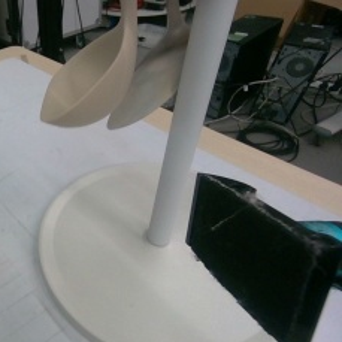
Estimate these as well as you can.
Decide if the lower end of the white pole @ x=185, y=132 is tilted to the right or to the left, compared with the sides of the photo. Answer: Left
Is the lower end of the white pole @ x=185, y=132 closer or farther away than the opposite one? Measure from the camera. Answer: Farther away
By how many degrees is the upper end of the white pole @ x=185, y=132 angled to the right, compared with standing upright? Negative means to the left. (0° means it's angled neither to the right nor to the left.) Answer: 0
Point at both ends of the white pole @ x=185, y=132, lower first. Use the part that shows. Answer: x=156, y=245 and x=217, y=0
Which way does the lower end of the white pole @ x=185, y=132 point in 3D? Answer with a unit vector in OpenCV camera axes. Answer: [-0.18, 0.80, 0.57]
